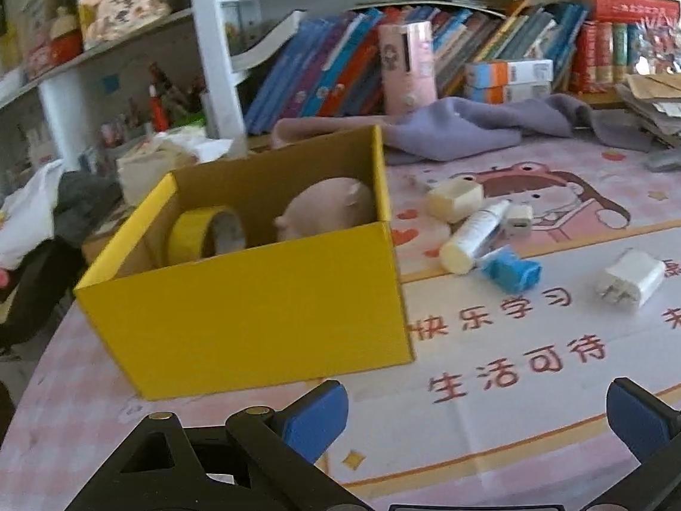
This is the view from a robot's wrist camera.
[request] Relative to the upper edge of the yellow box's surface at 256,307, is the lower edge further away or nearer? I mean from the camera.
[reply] further away
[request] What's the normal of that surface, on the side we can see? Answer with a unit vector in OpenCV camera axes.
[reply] x=-0.01, y=0.55, z=-0.84
